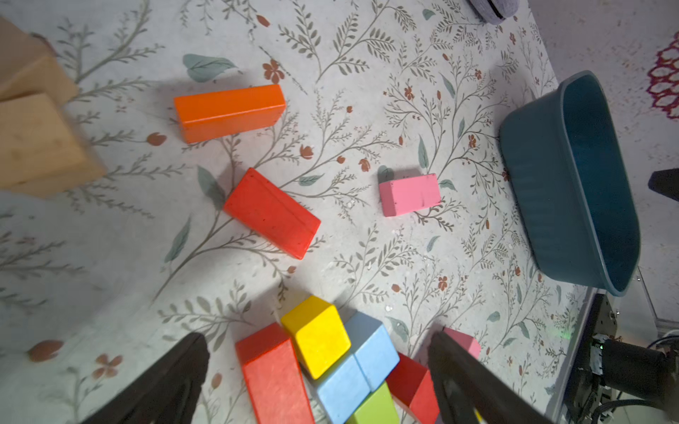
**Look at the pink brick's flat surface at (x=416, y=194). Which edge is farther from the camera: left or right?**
right

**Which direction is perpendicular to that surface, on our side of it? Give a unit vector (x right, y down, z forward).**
x=0.52, y=-0.03, z=-0.85

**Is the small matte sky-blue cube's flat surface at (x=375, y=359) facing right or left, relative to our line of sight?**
right

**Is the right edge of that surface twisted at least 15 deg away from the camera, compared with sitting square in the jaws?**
yes

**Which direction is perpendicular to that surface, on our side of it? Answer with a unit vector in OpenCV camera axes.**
x=0.54, y=-0.10, z=-0.84

